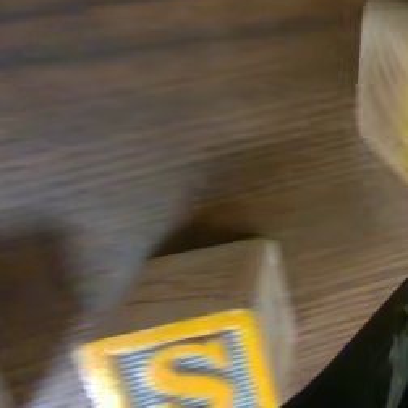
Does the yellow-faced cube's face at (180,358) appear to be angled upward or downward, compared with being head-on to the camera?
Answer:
down
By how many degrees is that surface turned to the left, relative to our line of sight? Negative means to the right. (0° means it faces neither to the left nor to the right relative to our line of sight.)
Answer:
14
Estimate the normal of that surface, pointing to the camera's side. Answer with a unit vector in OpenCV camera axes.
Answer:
x=-0.22, y=0.39, z=-0.90
